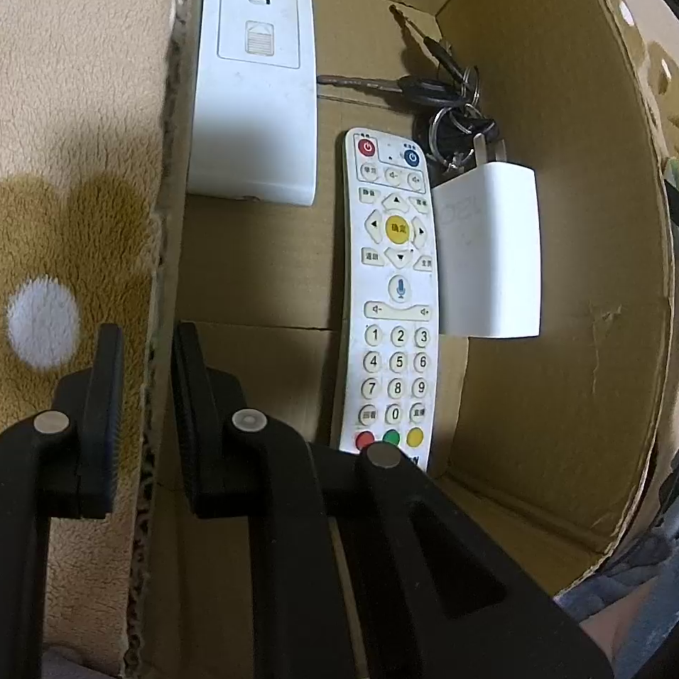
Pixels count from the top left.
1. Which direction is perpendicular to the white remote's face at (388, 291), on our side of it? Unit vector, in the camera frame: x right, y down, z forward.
(0.35, -0.03, -0.94)
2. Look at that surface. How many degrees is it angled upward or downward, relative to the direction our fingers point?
32 degrees upward
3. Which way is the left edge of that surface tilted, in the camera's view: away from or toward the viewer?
toward the viewer
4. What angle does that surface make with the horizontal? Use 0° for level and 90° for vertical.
5 degrees
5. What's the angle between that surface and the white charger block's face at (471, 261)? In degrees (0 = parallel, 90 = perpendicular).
74 degrees
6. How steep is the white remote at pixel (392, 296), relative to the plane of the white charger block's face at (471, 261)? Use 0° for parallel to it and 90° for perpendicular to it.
2 degrees
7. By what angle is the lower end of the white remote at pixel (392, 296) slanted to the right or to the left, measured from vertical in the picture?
0 degrees
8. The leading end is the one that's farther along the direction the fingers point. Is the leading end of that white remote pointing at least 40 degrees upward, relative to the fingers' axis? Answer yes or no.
yes
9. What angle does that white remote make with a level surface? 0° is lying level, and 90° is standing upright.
4 degrees
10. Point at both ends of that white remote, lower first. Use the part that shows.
(379, 468) and (378, 124)
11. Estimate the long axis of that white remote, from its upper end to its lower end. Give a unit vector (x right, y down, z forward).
(-0.02, 1.00, -0.04)
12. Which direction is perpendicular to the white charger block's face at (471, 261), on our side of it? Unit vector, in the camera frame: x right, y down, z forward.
(-0.81, -0.01, -0.59)
